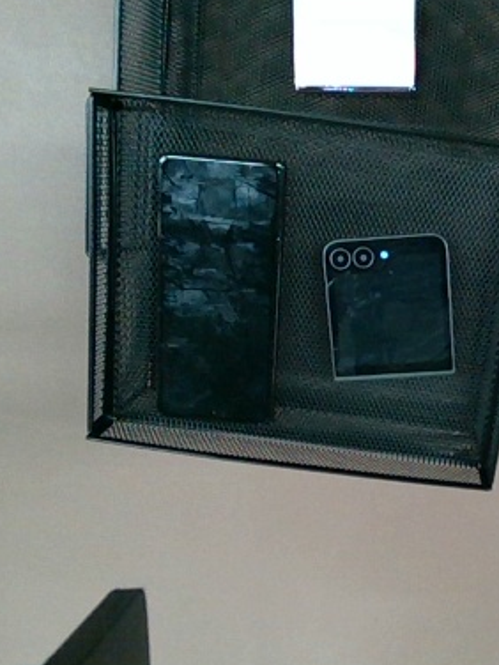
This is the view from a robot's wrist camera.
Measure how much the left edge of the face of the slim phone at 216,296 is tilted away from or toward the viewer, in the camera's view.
Away from the viewer by 16 degrees
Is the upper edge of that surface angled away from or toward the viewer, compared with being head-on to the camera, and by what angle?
Toward the viewer by 10 degrees
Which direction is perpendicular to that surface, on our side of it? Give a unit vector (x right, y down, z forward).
(-0.23, 0.22, -0.95)
